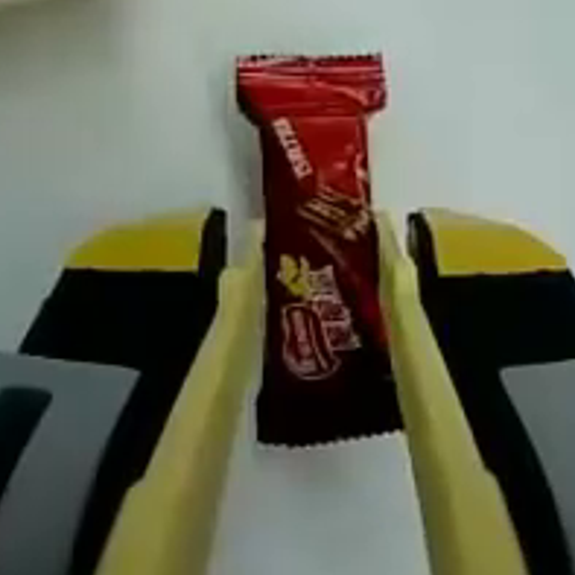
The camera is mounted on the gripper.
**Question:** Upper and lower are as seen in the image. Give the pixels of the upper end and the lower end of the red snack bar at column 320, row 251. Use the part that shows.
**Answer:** column 307, row 54 and column 336, row 443

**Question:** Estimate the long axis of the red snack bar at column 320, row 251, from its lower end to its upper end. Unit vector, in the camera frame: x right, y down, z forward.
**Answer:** [-0.04, -0.97, 0.23]

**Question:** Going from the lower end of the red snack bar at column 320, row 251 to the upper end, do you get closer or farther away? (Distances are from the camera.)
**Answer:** farther away

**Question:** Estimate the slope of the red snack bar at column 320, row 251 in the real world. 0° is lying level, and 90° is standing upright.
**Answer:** 17 degrees

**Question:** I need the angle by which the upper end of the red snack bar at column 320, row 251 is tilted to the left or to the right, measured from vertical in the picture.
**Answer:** 4 degrees left

